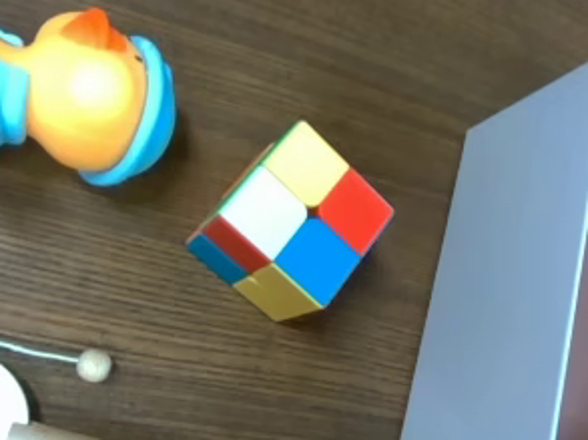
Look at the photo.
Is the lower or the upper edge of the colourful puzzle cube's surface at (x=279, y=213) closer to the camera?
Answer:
the lower edge
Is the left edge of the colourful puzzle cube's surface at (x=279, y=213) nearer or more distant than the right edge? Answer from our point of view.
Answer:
nearer
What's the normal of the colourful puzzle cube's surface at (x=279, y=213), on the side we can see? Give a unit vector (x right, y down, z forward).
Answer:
(0.37, -0.22, -0.90)
